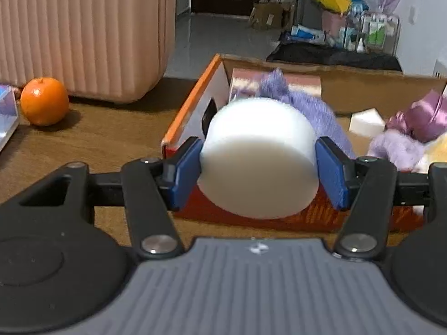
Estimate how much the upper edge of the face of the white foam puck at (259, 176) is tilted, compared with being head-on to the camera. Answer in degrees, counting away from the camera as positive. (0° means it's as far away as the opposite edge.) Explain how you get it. Normal (right, down, forward): [-0.15, 0.64, -0.75]
Result: -41
